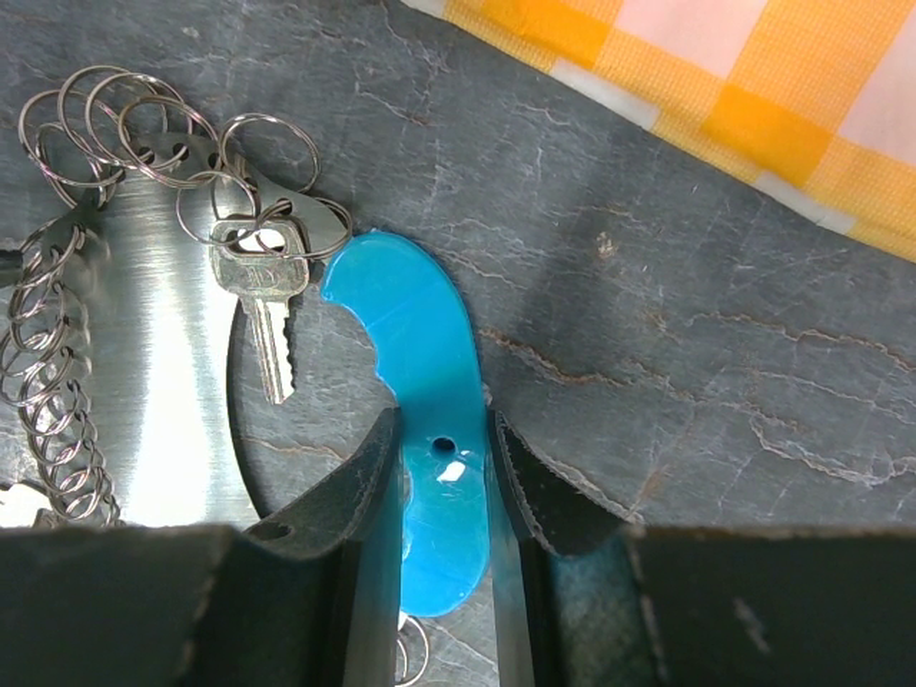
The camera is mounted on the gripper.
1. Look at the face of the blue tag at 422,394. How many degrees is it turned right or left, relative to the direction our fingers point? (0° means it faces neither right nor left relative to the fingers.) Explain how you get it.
Normal (right, down, forward): x=-0.12, y=0.30, z=-0.95
Fingers: x=-0.01, y=-0.76, z=0.65
Result: 9 degrees left
